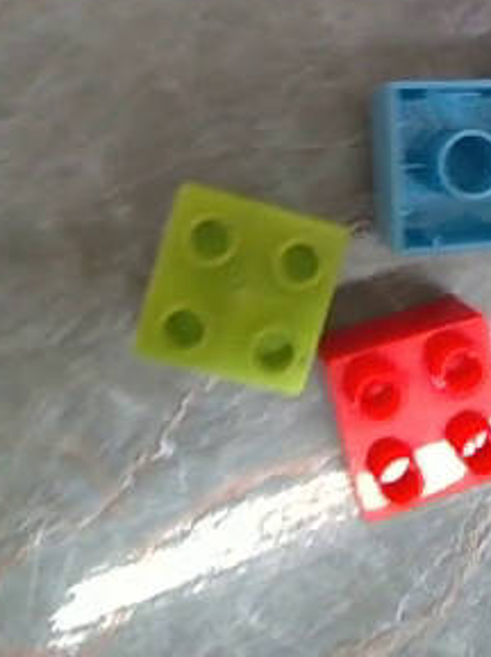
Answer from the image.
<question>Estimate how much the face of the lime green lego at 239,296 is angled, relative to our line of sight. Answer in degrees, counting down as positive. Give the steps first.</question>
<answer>Normal (right, down, forward): (0.06, 0.21, -0.98)
Result: 10</answer>
